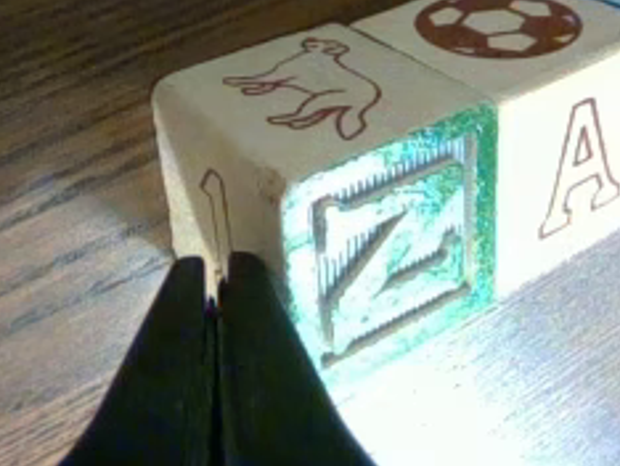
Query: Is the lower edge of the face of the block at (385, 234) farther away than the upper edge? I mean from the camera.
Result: yes
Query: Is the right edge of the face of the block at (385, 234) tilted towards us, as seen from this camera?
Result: no
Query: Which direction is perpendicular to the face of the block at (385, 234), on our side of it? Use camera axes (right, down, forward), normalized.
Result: (0.54, 0.43, -0.72)
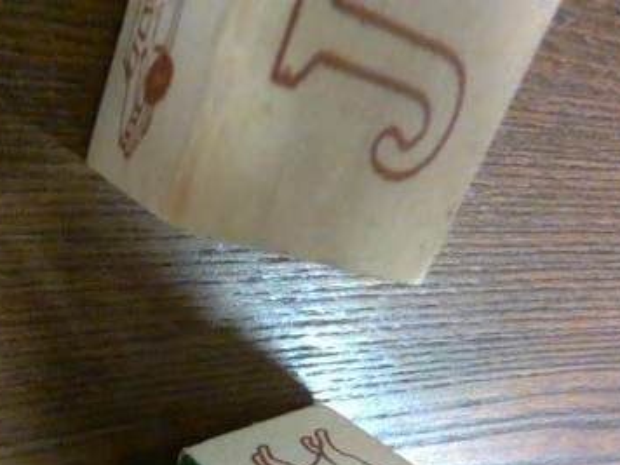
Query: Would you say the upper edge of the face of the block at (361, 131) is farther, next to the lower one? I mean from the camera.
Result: no
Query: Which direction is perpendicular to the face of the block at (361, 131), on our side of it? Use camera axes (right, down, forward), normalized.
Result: (0.56, 0.29, -0.78)
